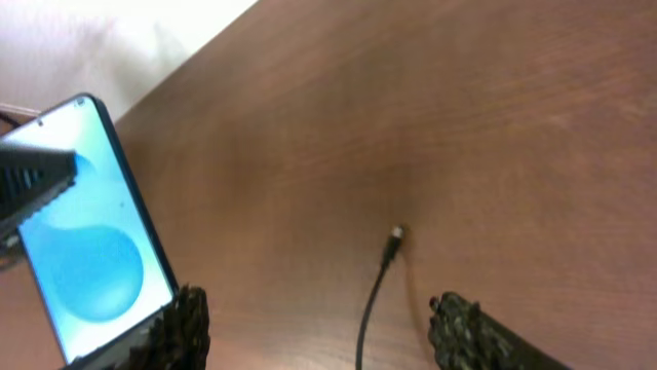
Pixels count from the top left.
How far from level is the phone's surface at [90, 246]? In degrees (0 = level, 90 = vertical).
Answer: 39 deg
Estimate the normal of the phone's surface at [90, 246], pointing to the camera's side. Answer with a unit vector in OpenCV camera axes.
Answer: (-0.07, -0.10, -0.99)
